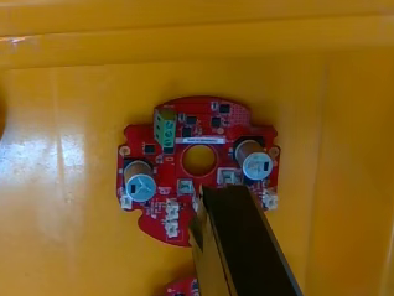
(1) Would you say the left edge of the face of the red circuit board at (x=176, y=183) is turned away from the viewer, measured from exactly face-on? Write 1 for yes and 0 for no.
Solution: 0
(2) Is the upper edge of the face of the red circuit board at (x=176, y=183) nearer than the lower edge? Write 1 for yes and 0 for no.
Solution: 1
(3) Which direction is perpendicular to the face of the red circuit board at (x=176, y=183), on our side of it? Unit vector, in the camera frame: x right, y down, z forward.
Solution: [0.21, 0.45, -0.87]
